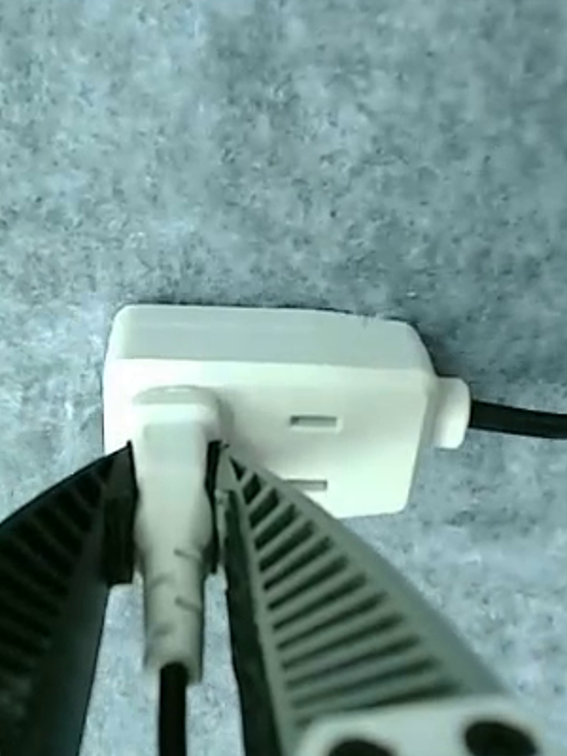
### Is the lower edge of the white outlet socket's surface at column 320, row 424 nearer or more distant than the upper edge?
More distant

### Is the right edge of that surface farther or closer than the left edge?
Farther

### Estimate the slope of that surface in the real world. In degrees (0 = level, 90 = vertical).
3°

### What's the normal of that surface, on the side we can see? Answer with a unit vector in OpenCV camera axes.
x=0.10, y=0.52, z=-0.85

